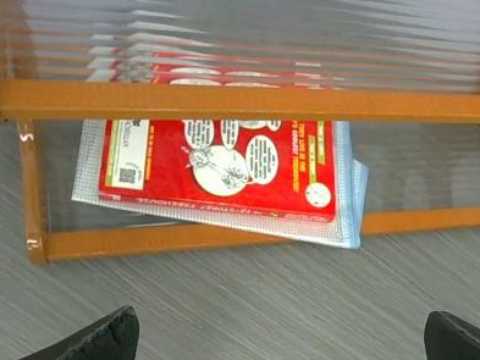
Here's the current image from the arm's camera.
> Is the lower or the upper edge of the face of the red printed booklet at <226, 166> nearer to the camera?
Lower.
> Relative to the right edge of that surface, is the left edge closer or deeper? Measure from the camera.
Closer.
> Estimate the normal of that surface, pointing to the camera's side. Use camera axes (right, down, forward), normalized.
(0.19, -0.44, -0.88)
